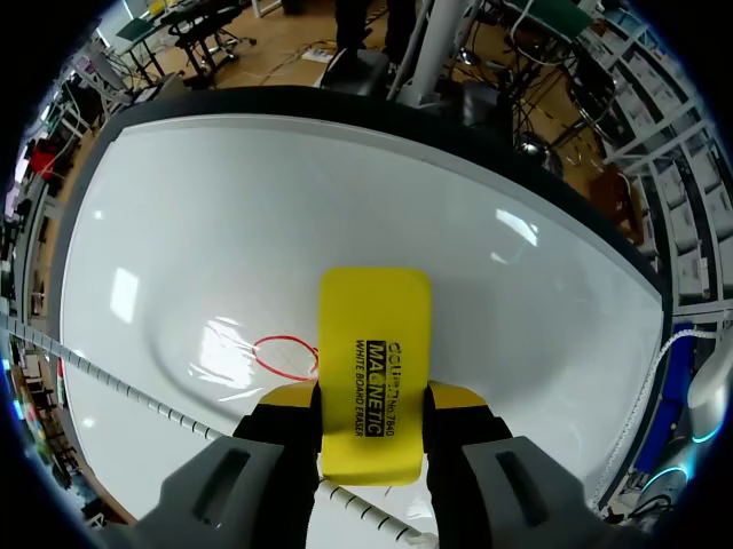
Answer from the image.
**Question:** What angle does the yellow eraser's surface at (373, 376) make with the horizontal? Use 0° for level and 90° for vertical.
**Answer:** 4°.

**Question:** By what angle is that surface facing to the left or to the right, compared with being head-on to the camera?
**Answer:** 1° right.

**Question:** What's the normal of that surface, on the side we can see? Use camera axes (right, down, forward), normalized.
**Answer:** x=-0.01, y=-0.19, z=-0.98

